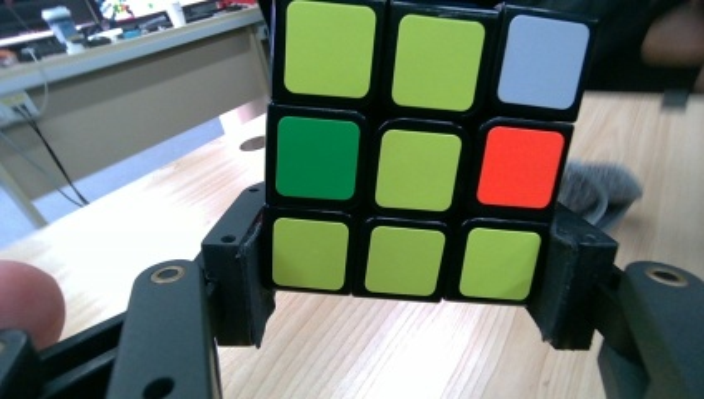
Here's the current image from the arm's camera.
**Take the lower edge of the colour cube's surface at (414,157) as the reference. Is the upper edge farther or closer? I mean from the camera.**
closer

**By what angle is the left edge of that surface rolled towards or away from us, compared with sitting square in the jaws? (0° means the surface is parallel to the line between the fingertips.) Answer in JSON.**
{"direction": "away", "degrees": 2}

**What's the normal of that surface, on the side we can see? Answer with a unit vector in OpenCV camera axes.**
(-0.03, 0.27, -0.96)

